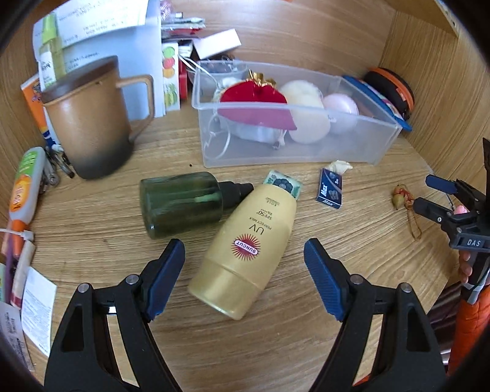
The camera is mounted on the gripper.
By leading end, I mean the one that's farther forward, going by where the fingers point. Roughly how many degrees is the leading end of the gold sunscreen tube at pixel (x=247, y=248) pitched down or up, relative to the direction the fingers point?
Up by 34°.
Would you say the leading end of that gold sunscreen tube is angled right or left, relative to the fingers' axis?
Right.
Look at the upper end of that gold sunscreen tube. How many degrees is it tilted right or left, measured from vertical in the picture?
Right by 27°.
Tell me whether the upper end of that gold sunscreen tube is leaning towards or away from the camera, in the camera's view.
Away from the camera.
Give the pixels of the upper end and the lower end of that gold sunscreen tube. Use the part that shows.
(x=278, y=186) and (x=215, y=309)
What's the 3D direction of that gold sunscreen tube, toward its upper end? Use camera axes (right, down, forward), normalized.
(0.43, -0.69, 0.58)
